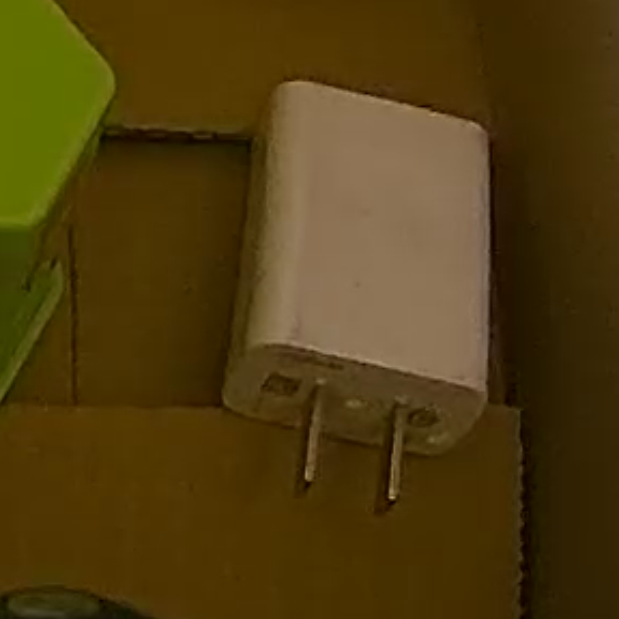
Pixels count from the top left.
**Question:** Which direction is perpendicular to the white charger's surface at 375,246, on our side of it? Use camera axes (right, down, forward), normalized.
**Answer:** x=0.20, y=-0.35, z=-0.91

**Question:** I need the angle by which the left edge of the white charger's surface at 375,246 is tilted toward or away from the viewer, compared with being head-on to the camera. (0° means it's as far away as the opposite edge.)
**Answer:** 14° toward

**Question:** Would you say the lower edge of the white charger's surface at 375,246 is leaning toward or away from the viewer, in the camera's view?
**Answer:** toward

